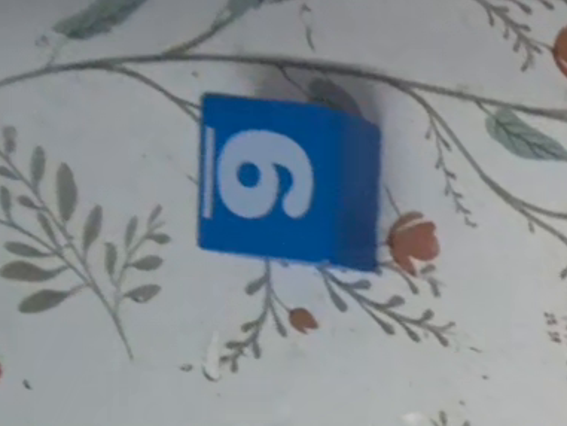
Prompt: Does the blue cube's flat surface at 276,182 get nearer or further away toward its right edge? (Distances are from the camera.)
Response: nearer

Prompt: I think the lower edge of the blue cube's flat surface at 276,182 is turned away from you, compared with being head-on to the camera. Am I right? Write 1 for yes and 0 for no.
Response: 0

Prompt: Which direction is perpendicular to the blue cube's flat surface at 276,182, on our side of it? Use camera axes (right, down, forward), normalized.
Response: (-0.57, -0.12, -0.81)

